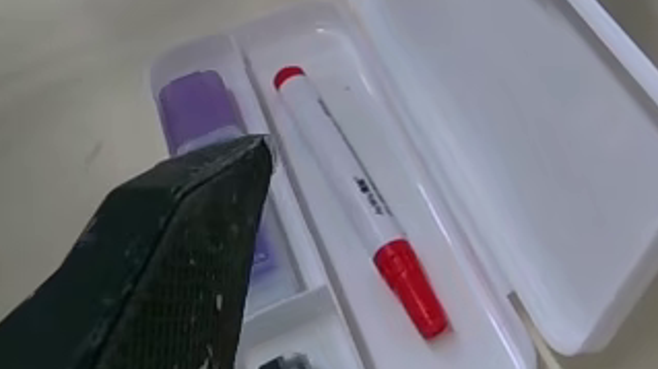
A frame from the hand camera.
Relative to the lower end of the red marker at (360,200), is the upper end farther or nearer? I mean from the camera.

farther

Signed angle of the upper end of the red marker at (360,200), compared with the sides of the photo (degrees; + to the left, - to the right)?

31

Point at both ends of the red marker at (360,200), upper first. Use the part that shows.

(283,69) and (440,334)

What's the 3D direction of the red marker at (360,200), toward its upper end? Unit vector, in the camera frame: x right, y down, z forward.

x=-0.38, y=-0.66, z=0.65

